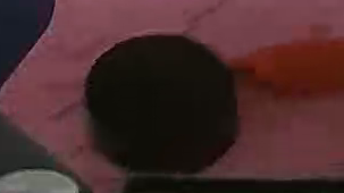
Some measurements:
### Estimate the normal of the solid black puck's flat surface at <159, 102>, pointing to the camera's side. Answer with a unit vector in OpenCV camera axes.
x=-0.04, y=-0.62, z=-0.78

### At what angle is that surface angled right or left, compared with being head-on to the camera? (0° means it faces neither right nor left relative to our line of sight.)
Left by 4 degrees

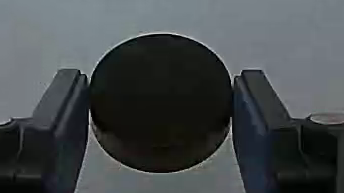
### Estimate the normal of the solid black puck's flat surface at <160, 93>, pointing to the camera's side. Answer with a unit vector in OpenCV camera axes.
x=0.00, y=-0.50, z=-0.87

